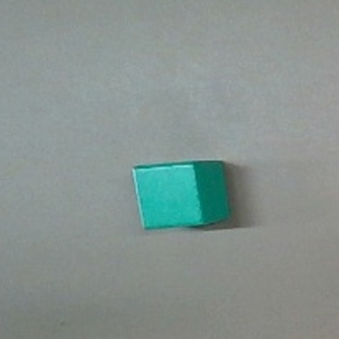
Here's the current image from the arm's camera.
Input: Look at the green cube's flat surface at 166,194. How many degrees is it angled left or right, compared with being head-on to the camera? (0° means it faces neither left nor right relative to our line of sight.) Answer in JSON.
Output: {"direction": "left", "degrees": 27}
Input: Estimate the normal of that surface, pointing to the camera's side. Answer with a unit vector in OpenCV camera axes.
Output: [-0.45, 0.07, -0.89]
